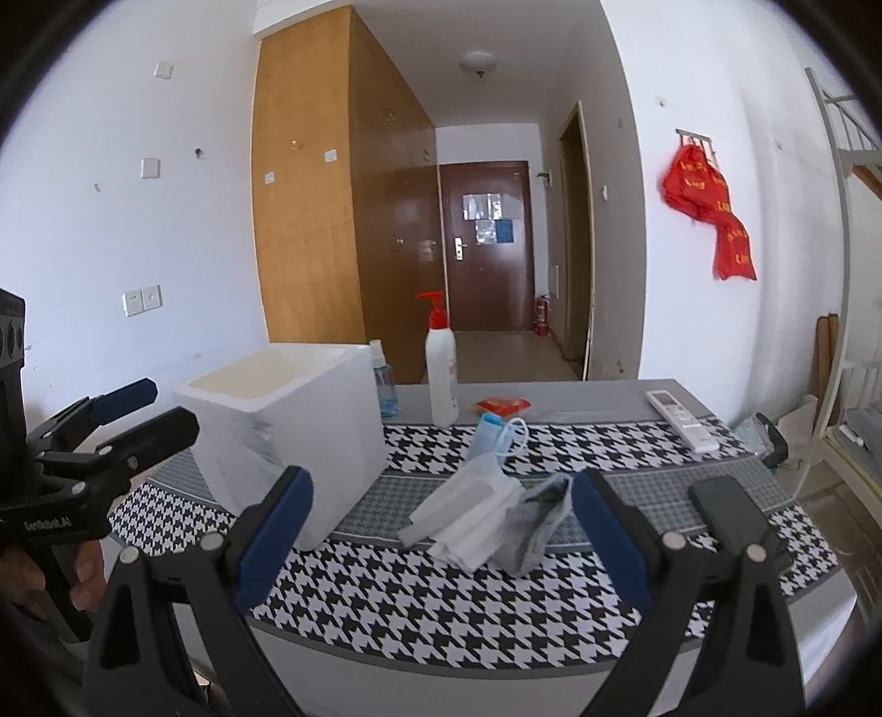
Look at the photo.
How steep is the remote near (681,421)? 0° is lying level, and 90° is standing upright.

1 degree.

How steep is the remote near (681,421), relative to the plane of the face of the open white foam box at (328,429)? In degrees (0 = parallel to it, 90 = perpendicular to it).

15 degrees.

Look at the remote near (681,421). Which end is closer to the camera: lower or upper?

The lower end.

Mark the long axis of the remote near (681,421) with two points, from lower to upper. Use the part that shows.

(713,455) and (649,388)

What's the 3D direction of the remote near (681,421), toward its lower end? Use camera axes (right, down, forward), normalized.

x=-0.10, y=0.32, z=-0.94

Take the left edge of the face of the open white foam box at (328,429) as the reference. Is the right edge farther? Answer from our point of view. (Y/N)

Y

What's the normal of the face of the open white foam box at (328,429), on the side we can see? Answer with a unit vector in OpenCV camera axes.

x=0.93, y=0.05, z=-0.36

